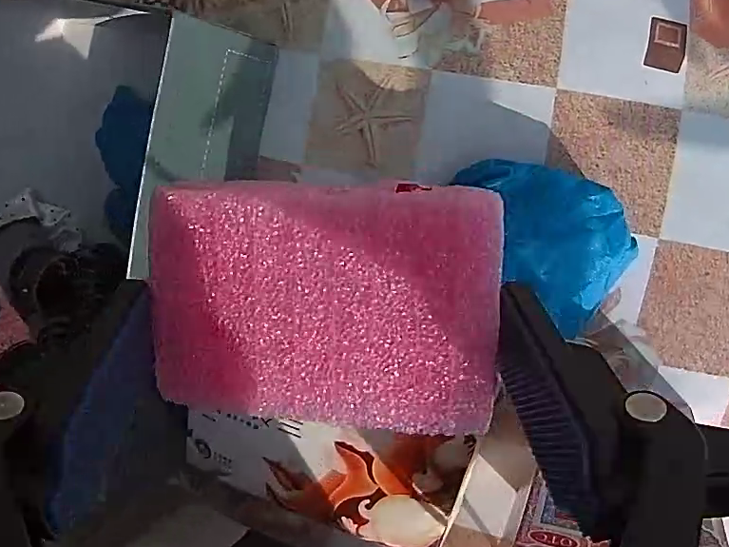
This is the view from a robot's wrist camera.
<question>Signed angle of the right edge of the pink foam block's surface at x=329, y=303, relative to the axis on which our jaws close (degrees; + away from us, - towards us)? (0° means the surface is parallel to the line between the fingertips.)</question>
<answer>-11</answer>
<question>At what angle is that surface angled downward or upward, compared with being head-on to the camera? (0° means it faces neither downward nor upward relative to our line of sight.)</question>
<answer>16 deg down</answer>
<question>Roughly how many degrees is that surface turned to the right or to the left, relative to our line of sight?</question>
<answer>11 deg left</answer>
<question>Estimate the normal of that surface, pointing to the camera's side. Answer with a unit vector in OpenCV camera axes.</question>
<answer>x=-0.12, y=0.23, z=-0.97</answer>
